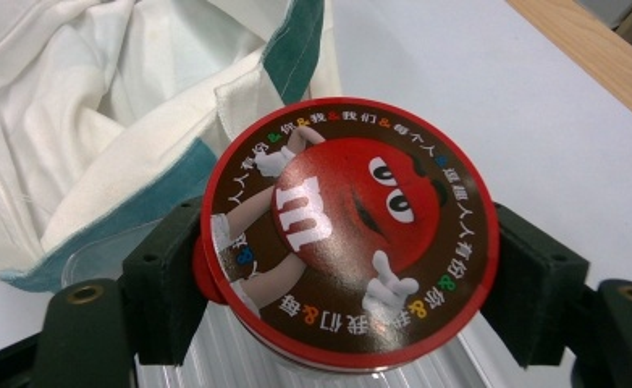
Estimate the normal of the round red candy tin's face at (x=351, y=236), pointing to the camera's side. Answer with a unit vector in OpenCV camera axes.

(0.05, -0.43, -0.90)

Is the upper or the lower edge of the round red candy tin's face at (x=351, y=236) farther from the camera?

Upper

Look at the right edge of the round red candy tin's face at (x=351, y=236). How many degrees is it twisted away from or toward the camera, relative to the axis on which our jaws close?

Away by 1°

